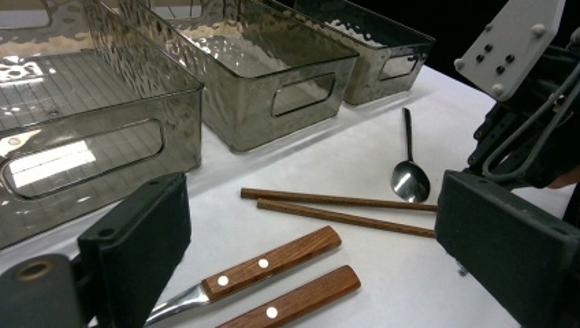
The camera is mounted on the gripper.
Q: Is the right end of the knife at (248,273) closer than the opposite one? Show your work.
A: Ends: right (337,234); left (144,319)
Axis, left to right (right, down, forward): [0.85, -0.23, 0.48]
Result: No.
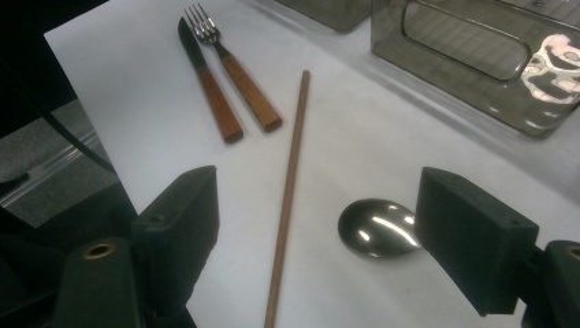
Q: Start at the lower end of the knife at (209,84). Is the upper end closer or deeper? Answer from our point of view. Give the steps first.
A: Ends: upper (178,19); lower (236,141)
Axis, lower to upper (right, down, forward): [-0.42, -0.72, 0.55]
Result: Deeper.
